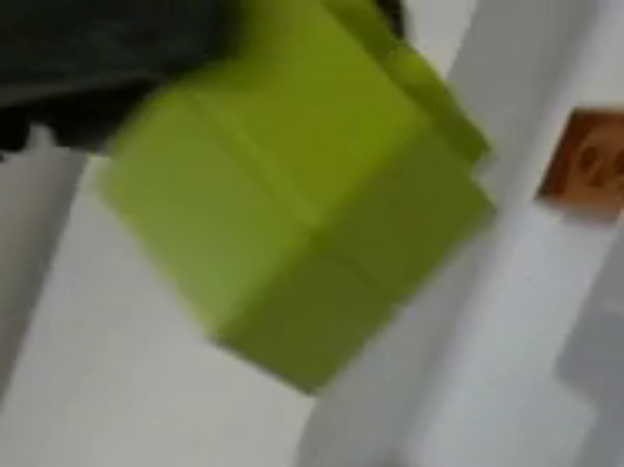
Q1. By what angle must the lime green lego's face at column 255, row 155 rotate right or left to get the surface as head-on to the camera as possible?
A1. turn it right by 28 degrees

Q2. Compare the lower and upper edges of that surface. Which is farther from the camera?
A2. upper

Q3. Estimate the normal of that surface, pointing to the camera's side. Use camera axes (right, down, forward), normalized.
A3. [-0.41, -0.30, -0.86]

